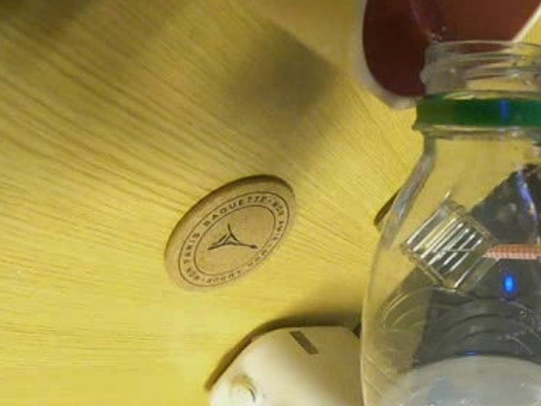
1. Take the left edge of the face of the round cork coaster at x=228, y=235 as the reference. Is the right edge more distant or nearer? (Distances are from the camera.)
more distant
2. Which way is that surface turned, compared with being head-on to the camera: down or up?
down
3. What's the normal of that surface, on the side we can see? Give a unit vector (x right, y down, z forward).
x=0.60, y=0.52, z=-0.60
